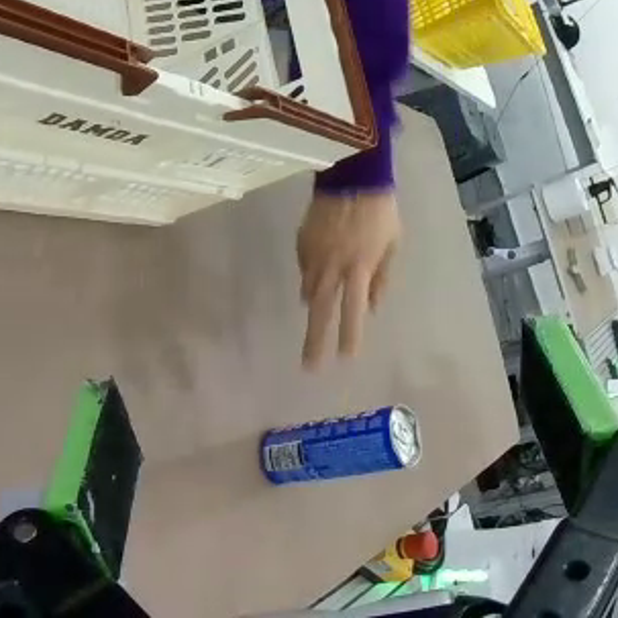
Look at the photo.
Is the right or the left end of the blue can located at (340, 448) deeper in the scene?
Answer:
The left end.
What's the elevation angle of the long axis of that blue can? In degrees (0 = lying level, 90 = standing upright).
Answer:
85 degrees.
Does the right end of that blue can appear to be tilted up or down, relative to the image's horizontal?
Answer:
Up.
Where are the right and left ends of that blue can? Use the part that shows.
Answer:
(419, 435) and (261, 459)
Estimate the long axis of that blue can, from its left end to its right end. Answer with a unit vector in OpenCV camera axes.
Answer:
(0.87, -0.22, -0.44)
